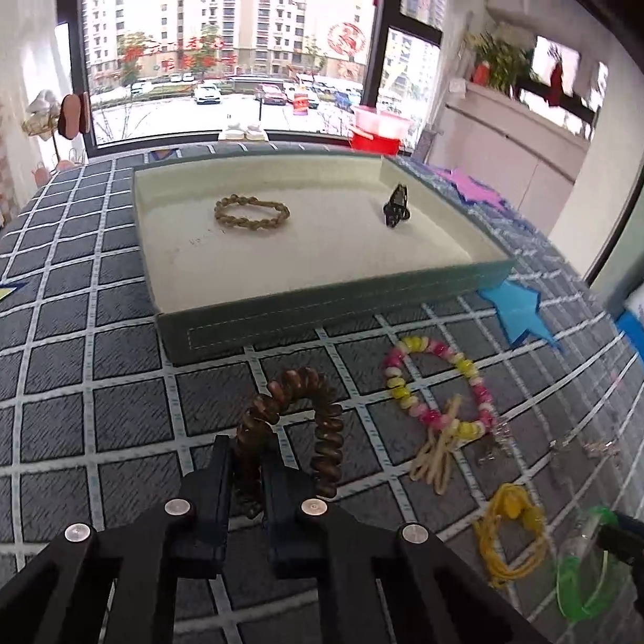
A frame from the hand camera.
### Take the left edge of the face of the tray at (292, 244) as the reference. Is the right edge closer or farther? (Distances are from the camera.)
Farther.

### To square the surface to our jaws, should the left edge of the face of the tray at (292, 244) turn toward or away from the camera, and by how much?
Turn it away from the camera by 2 degrees.

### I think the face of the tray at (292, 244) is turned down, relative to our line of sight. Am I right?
No.

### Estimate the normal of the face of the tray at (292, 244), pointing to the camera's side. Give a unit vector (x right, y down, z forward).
[0.22, -0.68, -0.70]

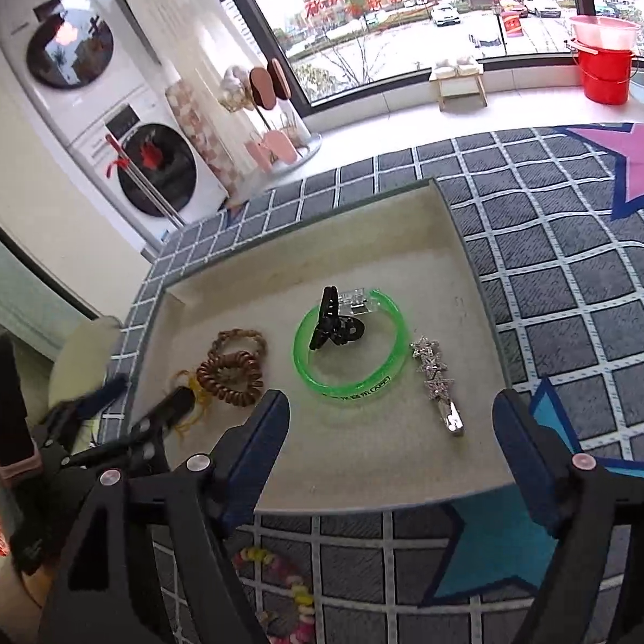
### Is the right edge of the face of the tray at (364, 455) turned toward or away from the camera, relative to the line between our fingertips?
Toward the camera.

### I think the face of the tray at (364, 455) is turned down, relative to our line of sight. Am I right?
No.

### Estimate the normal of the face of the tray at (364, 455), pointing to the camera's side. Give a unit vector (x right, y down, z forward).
[-0.46, -0.51, -0.73]

